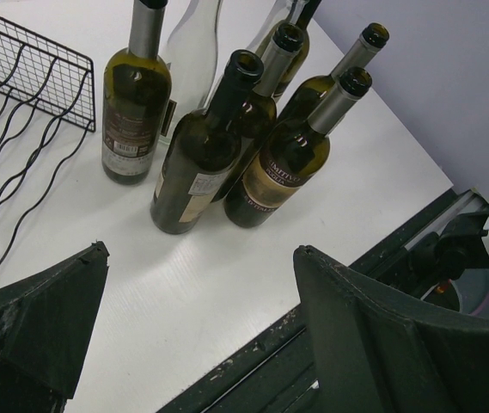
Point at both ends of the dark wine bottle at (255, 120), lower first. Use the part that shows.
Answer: (225, 205) and (290, 23)
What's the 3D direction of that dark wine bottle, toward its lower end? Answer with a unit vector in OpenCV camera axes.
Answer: [-0.24, 0.55, 0.80]
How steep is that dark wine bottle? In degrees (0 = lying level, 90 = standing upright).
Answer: 80°.
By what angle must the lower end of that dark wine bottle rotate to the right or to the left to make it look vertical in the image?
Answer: Turn it 19° to the right.
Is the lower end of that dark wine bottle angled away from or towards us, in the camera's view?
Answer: Away from us.
